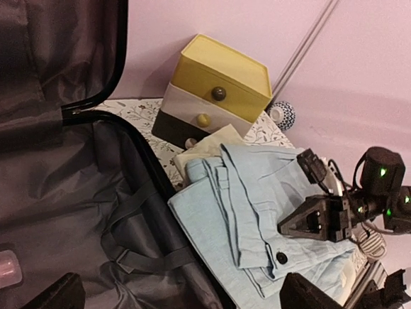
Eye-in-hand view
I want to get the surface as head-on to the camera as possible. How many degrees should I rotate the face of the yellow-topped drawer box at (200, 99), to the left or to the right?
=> Turn it to the right by 12 degrees.
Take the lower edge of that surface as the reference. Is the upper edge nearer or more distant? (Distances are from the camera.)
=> Nearer.
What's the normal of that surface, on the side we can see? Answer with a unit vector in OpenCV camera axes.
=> [-0.17, 0.63, -0.76]
